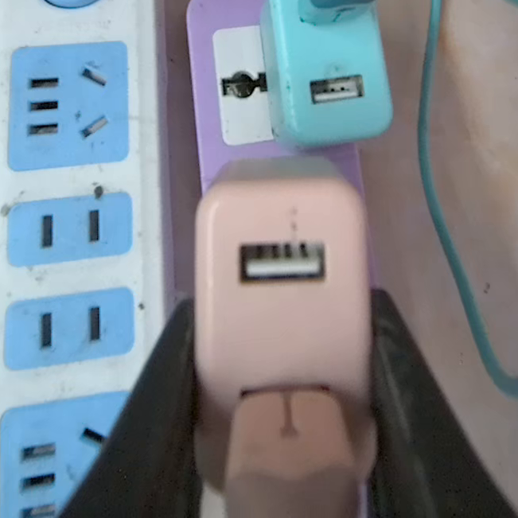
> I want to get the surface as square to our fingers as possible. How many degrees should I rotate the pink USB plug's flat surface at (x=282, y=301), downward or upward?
turn it 37° down
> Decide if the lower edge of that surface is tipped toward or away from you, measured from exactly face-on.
away
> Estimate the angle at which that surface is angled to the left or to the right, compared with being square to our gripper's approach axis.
1° right
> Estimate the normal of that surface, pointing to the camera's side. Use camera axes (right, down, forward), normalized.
(-0.02, 0.22, -0.98)
